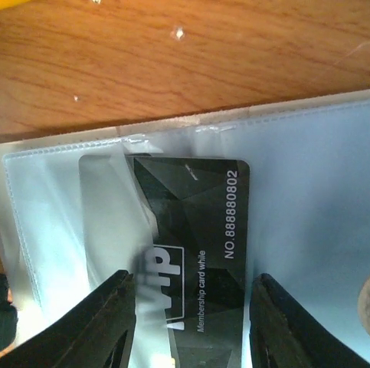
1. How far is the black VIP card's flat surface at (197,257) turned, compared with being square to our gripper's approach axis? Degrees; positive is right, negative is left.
-11
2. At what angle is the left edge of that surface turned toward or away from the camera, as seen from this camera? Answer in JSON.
{"direction": "away", "degrees": 12}
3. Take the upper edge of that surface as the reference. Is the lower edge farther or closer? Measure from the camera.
Farther.
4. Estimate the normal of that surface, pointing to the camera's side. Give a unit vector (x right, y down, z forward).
x=-0.23, y=0.19, z=-0.96
